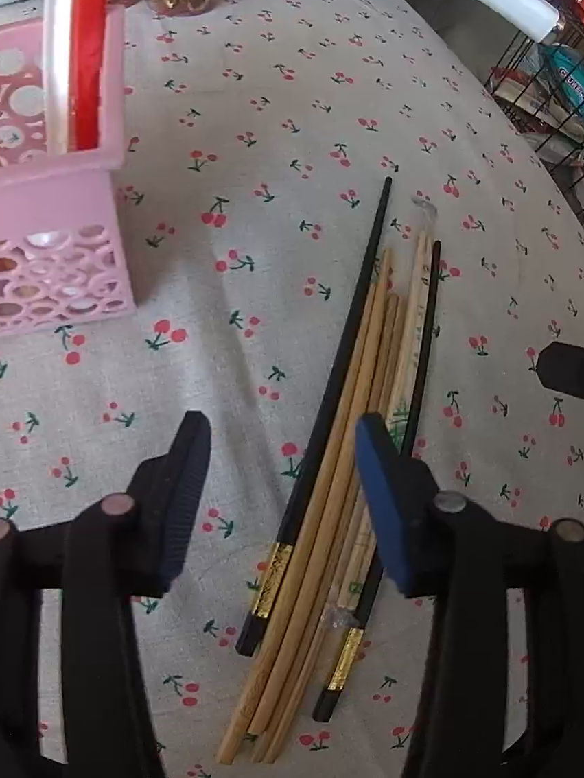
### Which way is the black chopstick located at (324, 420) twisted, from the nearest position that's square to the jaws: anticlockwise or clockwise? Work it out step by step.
Ends: upper (389, 176); lower (242, 655)
Axis, lower to upper (right, down, forward): (0.30, -0.91, 0.28)
Fingers: (-0.03, -0.42, 0.91)
Result: Clockwise.

